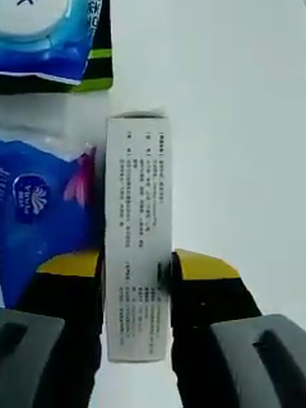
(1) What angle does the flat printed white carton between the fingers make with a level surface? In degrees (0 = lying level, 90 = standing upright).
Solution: 6°.
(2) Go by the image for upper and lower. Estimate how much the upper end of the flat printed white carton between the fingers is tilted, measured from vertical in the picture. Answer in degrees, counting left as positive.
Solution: -2
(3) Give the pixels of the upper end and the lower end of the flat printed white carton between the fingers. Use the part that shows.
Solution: (x=140, y=112) and (x=133, y=363)
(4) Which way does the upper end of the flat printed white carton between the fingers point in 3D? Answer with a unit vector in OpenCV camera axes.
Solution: x=0.02, y=-1.00, z=0.00
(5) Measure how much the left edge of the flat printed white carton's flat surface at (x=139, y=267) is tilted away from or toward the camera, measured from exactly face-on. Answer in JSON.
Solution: {"direction": "toward", "degrees": 4}
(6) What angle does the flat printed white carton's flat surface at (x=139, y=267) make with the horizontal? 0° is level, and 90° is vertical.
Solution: 12°.
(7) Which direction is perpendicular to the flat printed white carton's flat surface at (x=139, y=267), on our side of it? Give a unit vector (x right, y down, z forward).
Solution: x=0.12, y=-0.01, z=-0.99
